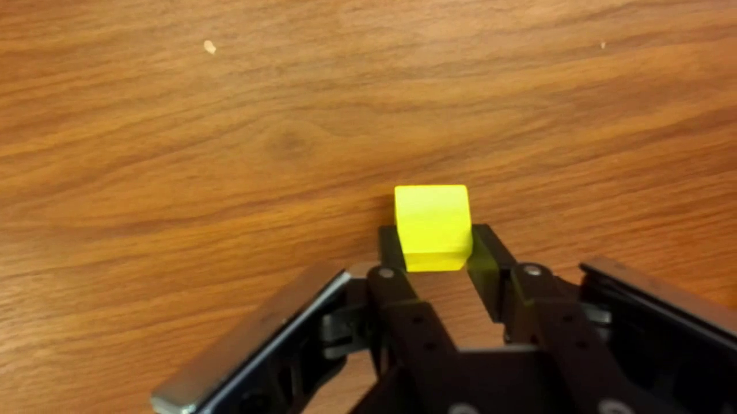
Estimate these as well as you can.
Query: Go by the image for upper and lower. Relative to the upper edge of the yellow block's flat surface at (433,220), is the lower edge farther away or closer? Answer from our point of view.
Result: Closer
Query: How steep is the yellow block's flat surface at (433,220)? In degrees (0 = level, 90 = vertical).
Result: 33 deg
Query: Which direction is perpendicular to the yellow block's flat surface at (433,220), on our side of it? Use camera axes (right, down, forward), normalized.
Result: (0.02, -0.38, -0.93)
